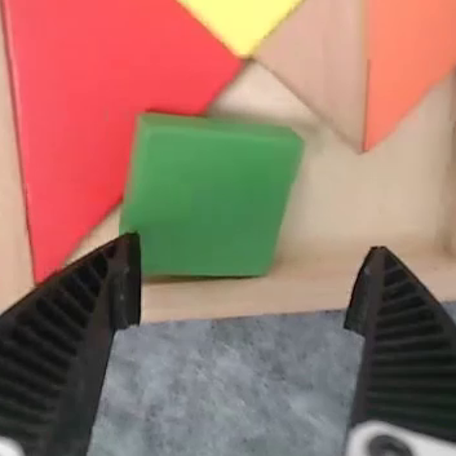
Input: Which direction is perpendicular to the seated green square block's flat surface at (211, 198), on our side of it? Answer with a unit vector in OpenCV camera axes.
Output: x=0.18, y=0.48, z=-0.86
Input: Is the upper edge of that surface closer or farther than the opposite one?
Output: closer
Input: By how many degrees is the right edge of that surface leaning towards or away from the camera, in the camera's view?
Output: 10 degrees away
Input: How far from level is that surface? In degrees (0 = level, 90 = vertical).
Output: 8 degrees
